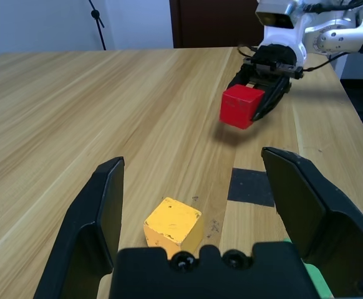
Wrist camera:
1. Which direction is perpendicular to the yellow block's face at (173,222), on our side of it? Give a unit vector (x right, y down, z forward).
x=-0.05, y=-0.80, z=-0.60
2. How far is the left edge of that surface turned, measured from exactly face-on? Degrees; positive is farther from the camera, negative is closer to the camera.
5
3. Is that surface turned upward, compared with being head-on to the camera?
Yes.
